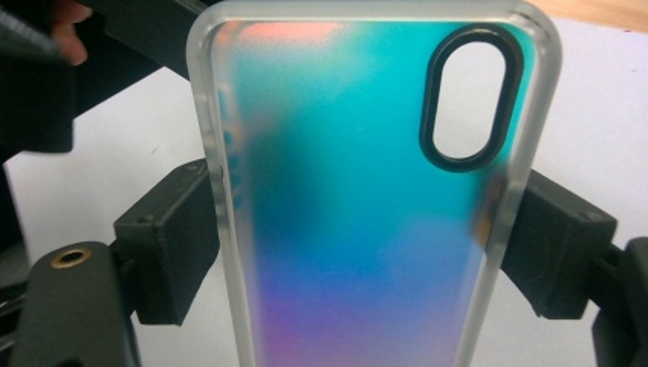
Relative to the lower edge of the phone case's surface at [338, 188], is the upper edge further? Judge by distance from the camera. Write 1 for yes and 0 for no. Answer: 0
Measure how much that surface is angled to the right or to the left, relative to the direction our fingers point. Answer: left by 4°
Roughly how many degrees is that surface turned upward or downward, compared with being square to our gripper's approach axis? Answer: down by 10°
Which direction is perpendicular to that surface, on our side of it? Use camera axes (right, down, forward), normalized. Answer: [-0.07, 0.46, -0.88]
